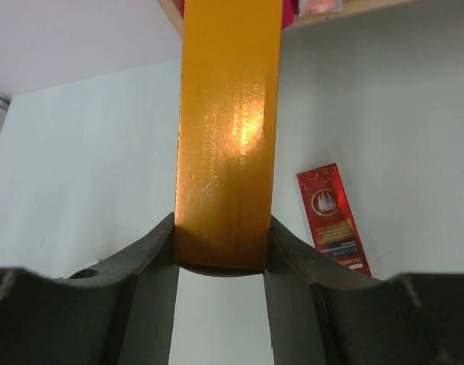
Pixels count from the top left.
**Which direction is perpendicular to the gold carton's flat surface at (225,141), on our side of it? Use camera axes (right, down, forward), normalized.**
(-0.03, 0.01, -1.00)

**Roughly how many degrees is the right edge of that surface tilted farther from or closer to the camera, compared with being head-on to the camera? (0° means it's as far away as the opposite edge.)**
Closer by 3°

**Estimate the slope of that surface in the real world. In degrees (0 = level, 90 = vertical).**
26°

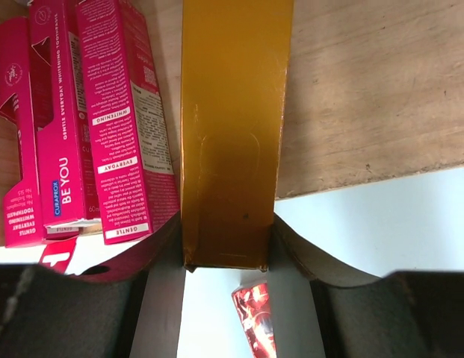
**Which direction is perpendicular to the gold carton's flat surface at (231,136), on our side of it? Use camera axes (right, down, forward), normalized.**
(0.04, 0.24, -0.97)

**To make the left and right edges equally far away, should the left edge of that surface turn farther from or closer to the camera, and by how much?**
Turn it farther from the camera by 2°

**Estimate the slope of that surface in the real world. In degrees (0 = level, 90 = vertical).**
27°

